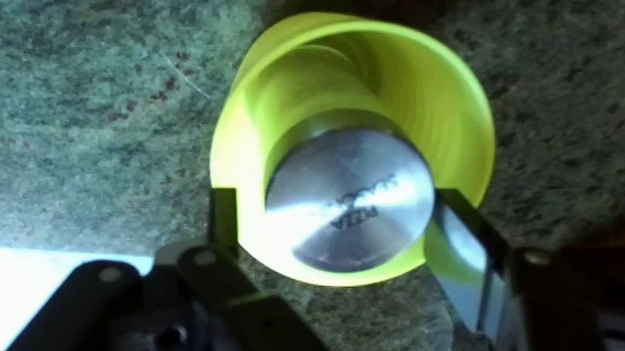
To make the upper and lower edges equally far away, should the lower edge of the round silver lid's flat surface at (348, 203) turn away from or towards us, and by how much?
turn it 27° towards us
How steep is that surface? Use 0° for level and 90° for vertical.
1°
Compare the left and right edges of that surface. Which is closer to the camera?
left
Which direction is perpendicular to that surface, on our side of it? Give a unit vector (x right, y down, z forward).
[0.15, 0.40, -0.91]
